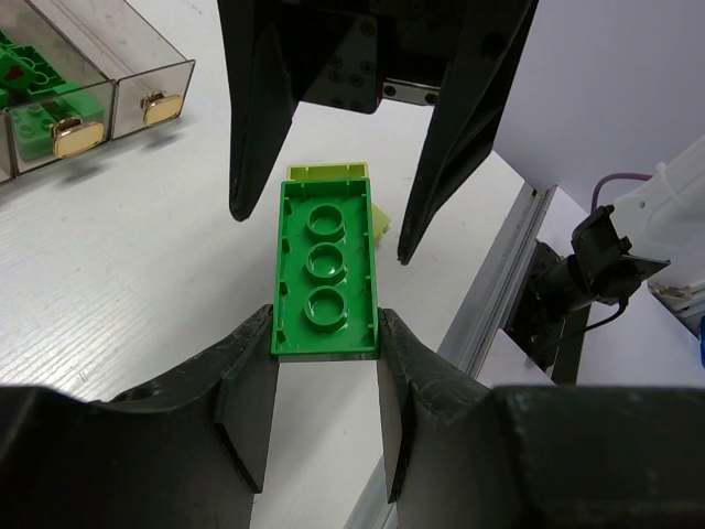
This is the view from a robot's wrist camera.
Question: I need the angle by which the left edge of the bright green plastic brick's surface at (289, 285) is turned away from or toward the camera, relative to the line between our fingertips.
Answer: away from the camera by 1 degree

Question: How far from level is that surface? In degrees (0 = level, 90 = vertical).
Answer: 29 degrees

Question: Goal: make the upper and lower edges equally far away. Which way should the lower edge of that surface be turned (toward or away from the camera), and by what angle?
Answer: turn it away from the camera by 28 degrees

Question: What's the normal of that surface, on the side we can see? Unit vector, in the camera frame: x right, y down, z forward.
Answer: [0.00, -0.51, -0.86]

